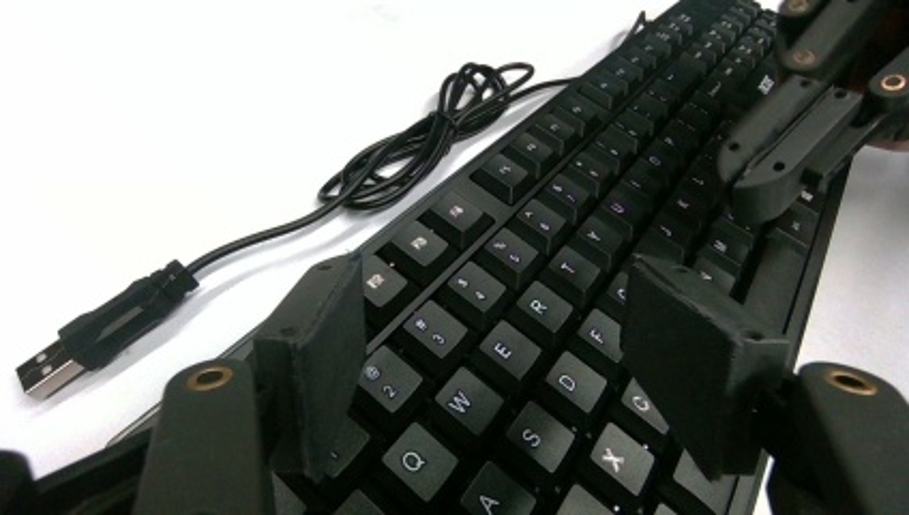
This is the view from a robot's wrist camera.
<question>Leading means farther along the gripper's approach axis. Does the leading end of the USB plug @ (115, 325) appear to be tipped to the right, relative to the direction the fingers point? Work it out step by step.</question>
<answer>Ends: right (189, 272); left (24, 388)
Axis, left to right (right, down, forward): (0.62, -0.61, 0.49)
Fingers: (0.00, -0.30, 0.95)
Result: yes</answer>
